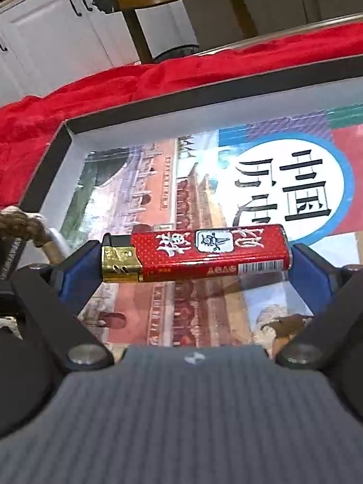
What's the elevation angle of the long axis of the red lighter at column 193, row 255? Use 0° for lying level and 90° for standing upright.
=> 22 degrees
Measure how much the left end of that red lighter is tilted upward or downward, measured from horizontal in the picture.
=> 4 degrees downward
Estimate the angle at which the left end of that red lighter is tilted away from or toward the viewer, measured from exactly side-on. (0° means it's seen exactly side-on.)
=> 6 degrees toward the viewer
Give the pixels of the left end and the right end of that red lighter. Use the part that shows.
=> column 95, row 260 and column 291, row 245
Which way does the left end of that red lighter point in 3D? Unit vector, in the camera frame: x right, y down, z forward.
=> [-1.00, 0.07, -0.07]
